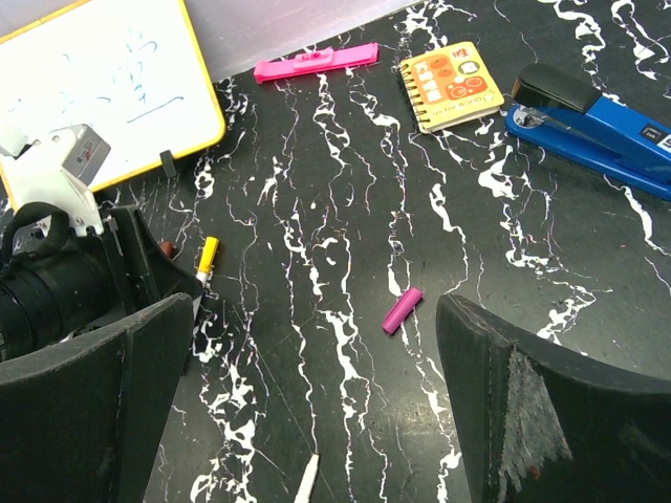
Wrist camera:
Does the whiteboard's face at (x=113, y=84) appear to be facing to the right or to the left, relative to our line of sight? to the left
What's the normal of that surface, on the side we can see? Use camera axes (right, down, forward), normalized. (-0.14, 0.07, -0.99)
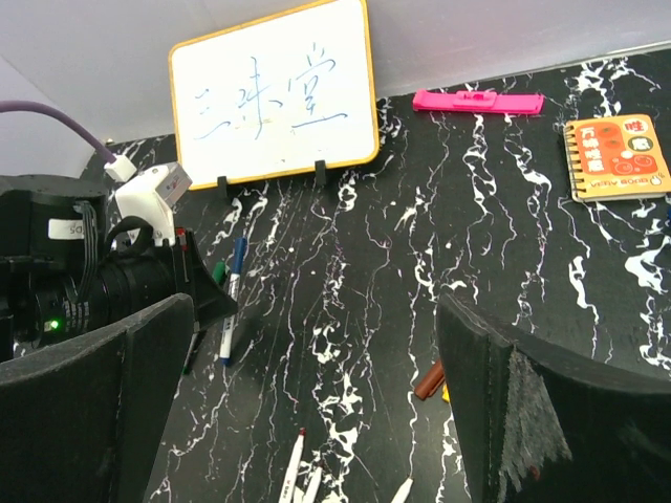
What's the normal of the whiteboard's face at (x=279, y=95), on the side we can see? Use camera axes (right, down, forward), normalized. (-0.33, 0.03, -0.94)
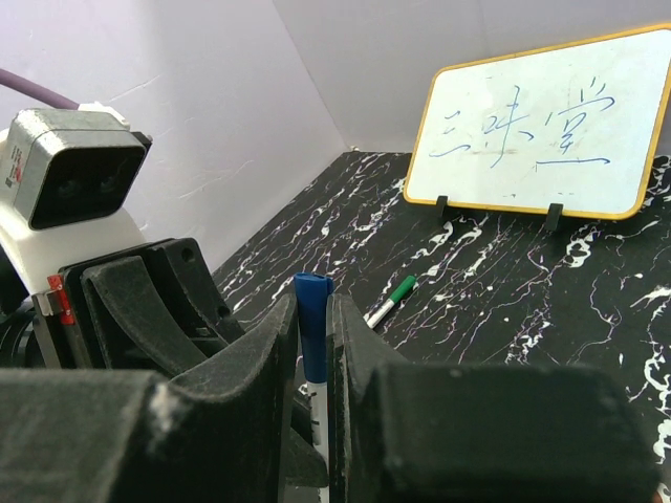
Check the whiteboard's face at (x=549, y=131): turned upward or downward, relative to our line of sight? upward
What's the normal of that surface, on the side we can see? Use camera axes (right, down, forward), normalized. (-0.69, -0.24, -0.69)
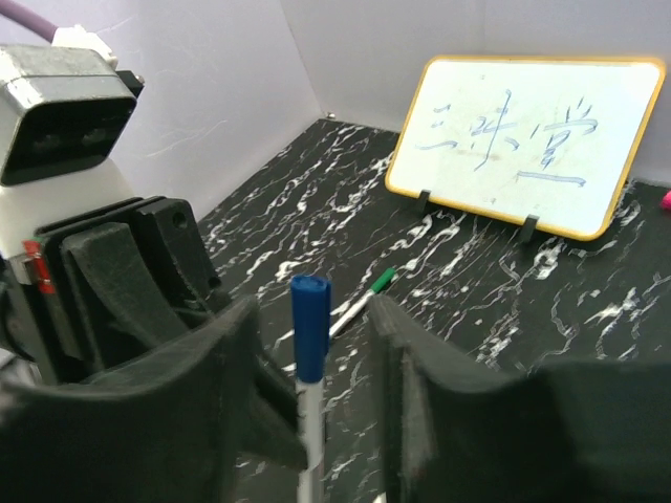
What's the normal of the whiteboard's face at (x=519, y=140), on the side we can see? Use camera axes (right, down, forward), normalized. (-0.57, -0.18, -0.80)
